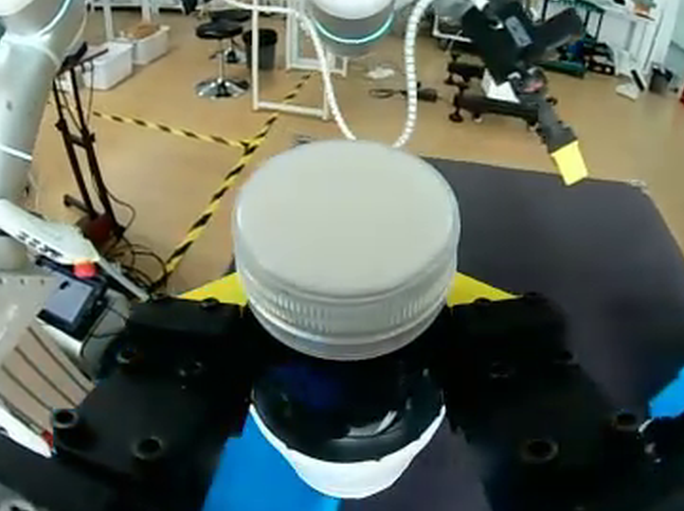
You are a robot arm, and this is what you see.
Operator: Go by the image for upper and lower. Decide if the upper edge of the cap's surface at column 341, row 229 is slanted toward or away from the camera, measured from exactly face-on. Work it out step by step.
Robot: Normal (right, down, forward): [-0.01, -0.55, -0.84]
Result: Away from the camera.
